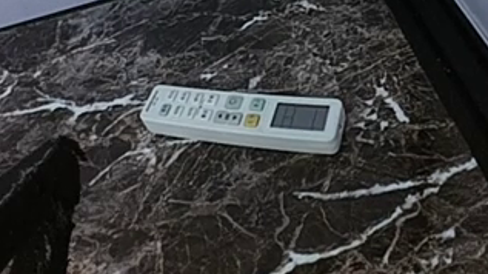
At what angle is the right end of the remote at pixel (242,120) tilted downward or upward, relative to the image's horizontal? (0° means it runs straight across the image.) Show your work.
Ends: right (343,131); left (142,104)
Result: 8° down
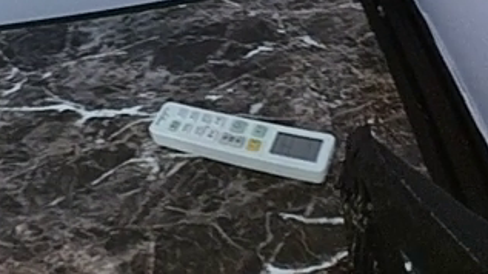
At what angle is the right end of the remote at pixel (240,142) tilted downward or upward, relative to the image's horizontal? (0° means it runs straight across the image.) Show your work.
Ends: right (330,161); left (152,120)
Result: 13° down
